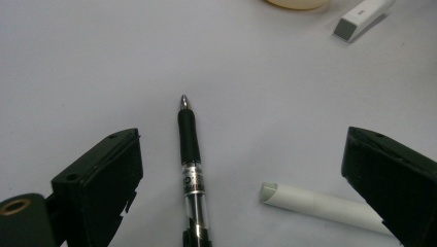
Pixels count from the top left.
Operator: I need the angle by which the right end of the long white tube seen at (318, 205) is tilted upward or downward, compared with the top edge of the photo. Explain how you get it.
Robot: Ends: right (392, 223); left (260, 190)
Result: 14° down
